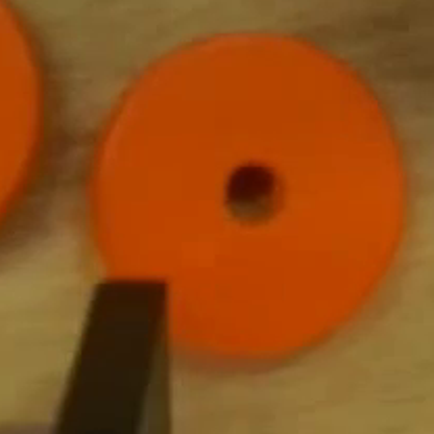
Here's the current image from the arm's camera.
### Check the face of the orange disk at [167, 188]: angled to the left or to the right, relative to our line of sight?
To the right.

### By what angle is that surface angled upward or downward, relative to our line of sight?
Upward by 2°.

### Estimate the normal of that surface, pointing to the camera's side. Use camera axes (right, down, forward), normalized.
(0.18, -0.01, -0.98)

